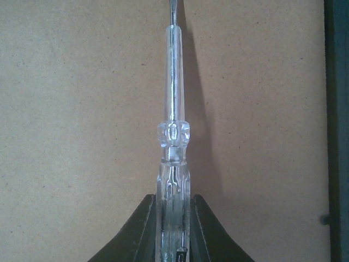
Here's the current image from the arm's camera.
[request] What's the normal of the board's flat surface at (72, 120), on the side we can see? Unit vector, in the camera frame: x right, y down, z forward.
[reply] [-0.06, 0.16, -0.99]
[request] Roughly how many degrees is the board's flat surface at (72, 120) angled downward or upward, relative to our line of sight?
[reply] 8° downward
